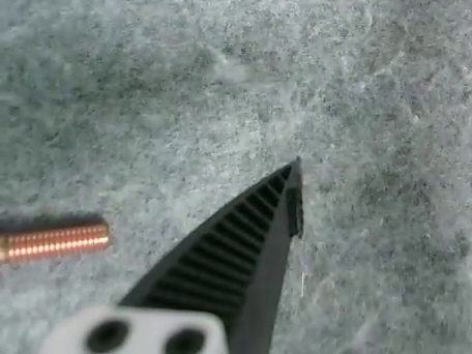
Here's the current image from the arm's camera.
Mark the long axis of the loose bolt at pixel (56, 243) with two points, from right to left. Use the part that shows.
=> (109, 234) and (0, 251)
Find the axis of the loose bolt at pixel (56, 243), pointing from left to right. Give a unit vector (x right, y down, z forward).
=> (0.95, -0.11, 0.31)
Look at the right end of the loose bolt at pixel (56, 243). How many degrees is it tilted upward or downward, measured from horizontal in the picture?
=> Upward by 9 degrees
